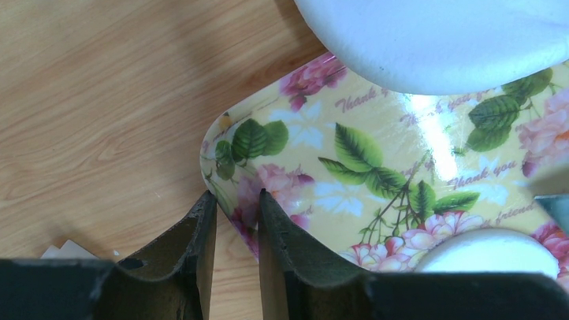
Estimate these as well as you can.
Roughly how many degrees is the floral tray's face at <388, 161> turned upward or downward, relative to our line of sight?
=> Down by 25 deg.
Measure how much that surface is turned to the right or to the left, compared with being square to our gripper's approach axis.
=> Left by 6 deg.
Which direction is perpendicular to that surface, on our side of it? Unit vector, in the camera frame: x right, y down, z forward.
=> [0.03, 0.40, -0.92]
